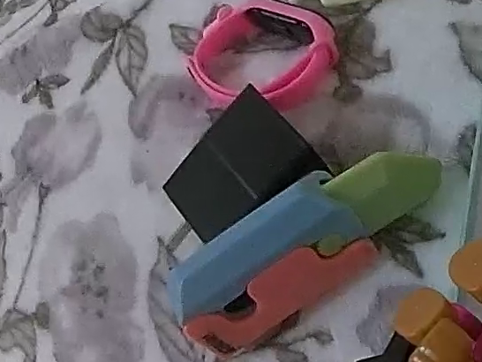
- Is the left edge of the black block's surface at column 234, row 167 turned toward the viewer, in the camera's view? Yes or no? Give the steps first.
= Normal (right, down, forward): x=-0.48, y=-0.31, z=-0.82
Result: no
